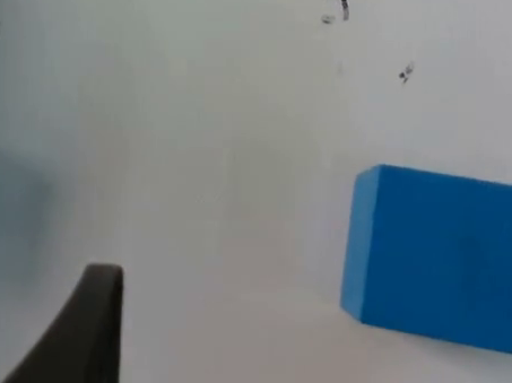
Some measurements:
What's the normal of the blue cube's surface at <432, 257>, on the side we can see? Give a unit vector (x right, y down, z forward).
[-0.03, -0.09, -1.00]
